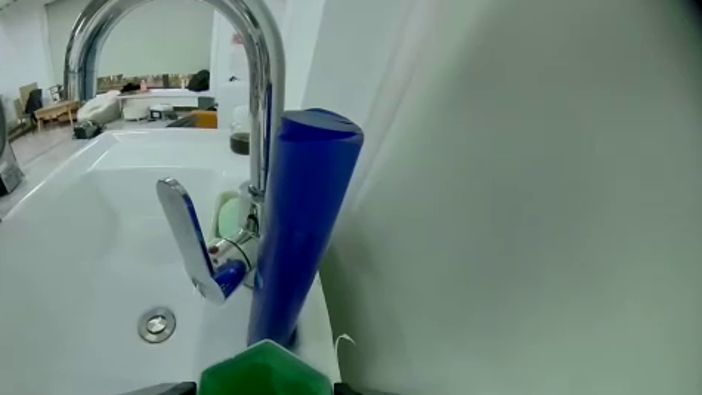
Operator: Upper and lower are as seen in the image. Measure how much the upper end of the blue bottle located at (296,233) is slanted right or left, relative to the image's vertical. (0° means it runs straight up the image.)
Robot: 14° right.
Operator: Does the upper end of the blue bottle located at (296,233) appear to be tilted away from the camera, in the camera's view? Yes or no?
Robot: No.
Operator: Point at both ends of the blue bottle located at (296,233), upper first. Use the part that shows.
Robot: (325,110) and (264,348)
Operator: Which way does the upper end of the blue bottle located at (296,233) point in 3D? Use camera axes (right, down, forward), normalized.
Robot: (0.32, -0.87, -0.37)
